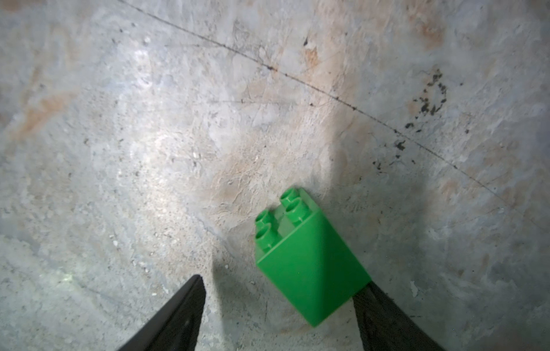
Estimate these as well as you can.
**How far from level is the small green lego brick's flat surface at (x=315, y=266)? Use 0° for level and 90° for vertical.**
3 degrees

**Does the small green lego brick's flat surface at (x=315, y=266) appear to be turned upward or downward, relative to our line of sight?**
down

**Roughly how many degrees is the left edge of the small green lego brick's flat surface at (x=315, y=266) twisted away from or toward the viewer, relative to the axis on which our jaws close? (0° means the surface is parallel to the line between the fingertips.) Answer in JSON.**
{"direction": "toward", "degrees": 4}

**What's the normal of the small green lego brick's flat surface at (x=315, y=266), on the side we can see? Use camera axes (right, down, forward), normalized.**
x=0.07, y=0.17, z=-0.98

